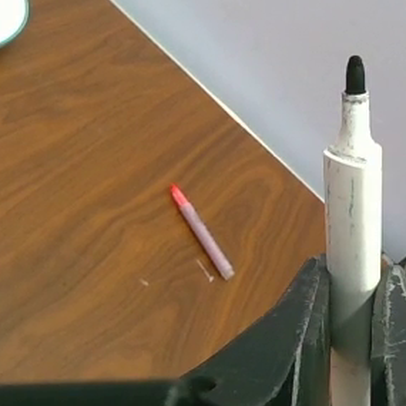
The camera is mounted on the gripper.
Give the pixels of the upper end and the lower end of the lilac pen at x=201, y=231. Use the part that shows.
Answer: x=171, y=185 and x=230, y=277
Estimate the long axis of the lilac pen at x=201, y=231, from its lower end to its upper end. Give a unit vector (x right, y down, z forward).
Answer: x=-0.51, y=-0.80, z=0.31
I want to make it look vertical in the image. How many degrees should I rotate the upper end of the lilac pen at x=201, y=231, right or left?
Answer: turn it 33 deg right
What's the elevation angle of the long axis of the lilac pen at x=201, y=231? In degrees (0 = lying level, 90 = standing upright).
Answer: 0 deg
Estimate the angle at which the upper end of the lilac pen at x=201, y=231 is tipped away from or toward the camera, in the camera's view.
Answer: 16 deg away
